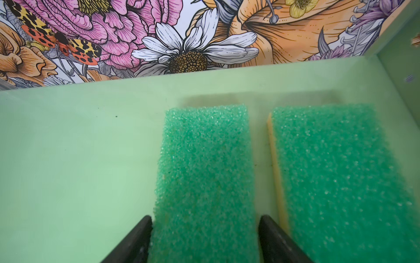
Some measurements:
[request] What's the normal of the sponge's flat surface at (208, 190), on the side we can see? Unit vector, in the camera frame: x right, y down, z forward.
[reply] (-0.10, -0.43, -0.90)
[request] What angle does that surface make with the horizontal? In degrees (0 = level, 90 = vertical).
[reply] 0 deg.
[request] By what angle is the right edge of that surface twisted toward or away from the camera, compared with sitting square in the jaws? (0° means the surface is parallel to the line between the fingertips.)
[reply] Toward the camera by 8 deg.
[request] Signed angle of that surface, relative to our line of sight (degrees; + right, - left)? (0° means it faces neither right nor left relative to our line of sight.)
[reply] -6
